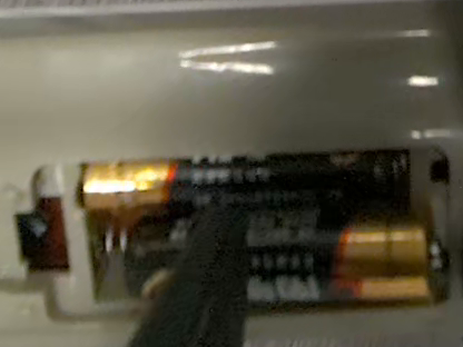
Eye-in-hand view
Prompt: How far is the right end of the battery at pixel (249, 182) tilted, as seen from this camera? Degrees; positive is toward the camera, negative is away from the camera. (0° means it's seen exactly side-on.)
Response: 5

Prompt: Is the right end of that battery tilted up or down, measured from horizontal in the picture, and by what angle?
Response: up by 1°

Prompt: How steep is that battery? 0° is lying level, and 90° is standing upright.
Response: 17°

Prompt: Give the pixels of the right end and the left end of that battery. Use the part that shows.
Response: (409, 179) and (79, 186)

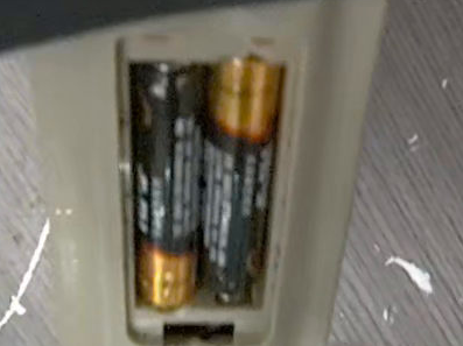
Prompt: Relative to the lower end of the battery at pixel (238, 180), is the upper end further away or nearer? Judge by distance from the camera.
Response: nearer

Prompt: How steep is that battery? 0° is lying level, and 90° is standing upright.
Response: 26°

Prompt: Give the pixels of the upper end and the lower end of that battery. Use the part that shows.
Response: (245, 57) and (231, 304)

